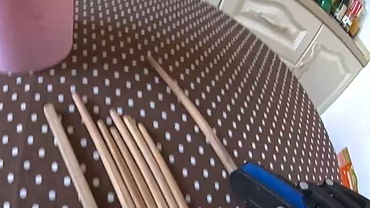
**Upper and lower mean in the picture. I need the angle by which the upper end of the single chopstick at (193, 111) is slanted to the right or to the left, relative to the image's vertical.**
Left by 37°

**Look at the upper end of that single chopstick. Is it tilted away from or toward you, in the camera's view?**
Away

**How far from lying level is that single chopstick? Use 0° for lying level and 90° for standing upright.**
0°

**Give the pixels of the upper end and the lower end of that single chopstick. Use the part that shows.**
(146, 55) and (232, 171)

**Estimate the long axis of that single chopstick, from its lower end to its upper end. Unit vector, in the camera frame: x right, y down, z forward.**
[-0.58, -0.74, 0.35]

